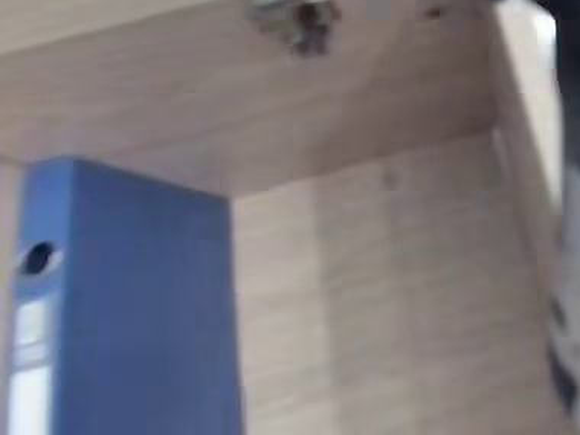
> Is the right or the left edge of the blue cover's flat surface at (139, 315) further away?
the right edge
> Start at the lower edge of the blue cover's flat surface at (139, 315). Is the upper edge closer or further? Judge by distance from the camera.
further
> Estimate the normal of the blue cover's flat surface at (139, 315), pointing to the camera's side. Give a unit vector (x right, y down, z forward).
(0.89, -0.18, -0.43)
